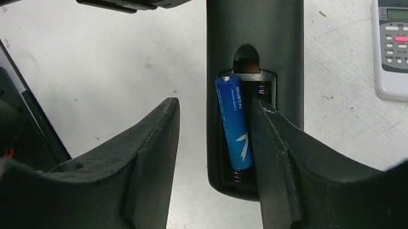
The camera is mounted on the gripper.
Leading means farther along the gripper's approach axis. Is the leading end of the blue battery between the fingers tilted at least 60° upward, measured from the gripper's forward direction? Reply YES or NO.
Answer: NO
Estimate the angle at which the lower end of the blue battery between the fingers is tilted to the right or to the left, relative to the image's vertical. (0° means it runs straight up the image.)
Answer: to the right by 11°
